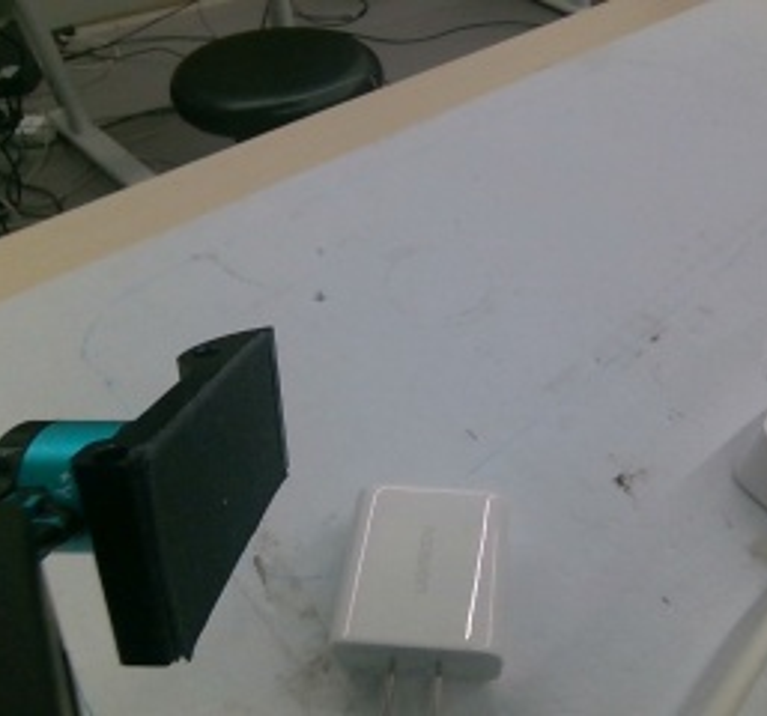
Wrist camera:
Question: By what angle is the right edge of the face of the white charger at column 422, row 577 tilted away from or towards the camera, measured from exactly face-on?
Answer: 3 degrees towards

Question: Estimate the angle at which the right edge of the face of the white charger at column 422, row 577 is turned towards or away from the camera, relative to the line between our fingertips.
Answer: 1 degree away

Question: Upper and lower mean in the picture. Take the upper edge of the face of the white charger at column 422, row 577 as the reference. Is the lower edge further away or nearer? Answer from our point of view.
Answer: nearer

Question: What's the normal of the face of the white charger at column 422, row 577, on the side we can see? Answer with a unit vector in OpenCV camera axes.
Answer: [-0.08, -0.67, -0.74]

